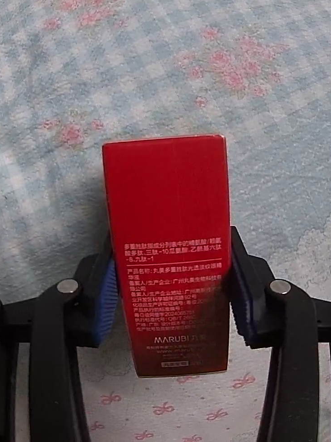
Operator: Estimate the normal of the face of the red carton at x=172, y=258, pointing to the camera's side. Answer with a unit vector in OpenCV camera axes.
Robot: [-0.01, 0.26, -0.96]
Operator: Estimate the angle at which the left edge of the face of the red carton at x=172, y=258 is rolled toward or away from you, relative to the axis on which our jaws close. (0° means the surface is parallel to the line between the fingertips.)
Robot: Toward by 1 degree
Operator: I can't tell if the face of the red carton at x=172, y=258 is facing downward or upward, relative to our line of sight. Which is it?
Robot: Down
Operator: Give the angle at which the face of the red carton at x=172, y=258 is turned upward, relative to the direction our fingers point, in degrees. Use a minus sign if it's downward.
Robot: 11
